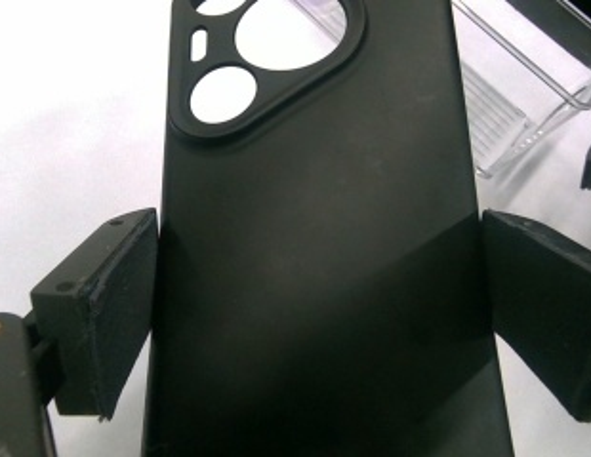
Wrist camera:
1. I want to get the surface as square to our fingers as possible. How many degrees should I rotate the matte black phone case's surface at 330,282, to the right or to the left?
turn it right by 8°
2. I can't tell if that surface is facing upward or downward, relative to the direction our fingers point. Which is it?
up
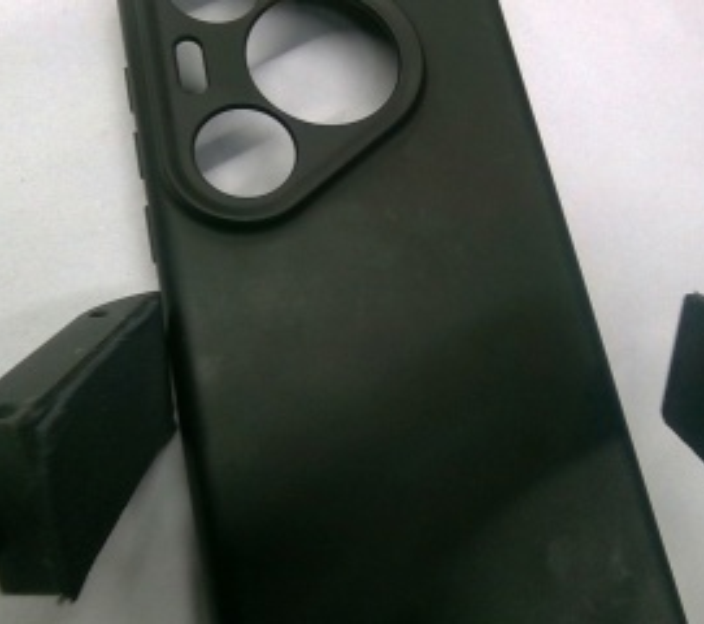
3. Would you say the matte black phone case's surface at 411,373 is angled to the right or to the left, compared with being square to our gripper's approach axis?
right
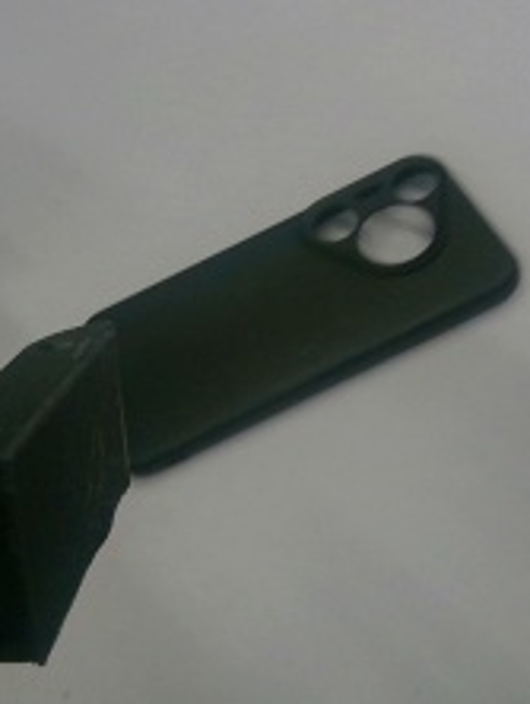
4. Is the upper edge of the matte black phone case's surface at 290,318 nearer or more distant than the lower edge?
more distant
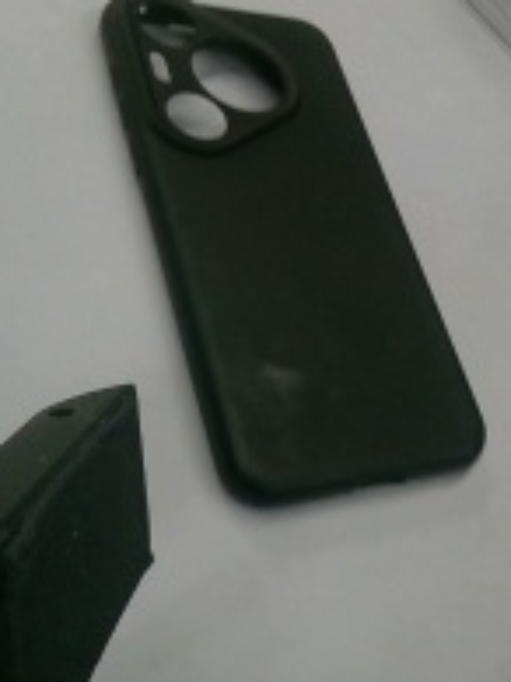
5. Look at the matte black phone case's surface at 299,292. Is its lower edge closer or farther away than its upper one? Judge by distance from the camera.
closer
